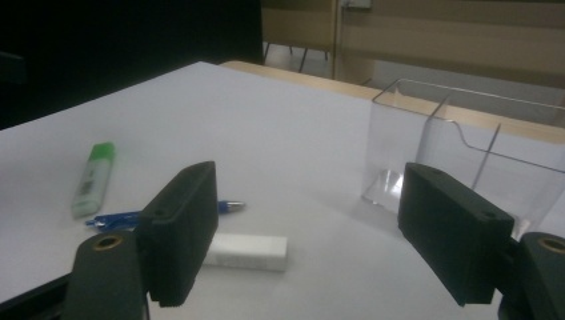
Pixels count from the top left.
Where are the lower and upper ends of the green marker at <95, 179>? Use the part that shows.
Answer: <82, 217> and <106, 142>
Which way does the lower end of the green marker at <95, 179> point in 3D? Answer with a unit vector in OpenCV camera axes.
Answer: x=0.31, y=0.55, z=-0.78
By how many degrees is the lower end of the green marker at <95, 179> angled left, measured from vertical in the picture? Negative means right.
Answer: 18
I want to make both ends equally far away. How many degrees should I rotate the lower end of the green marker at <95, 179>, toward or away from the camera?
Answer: turn it 53° away from the camera
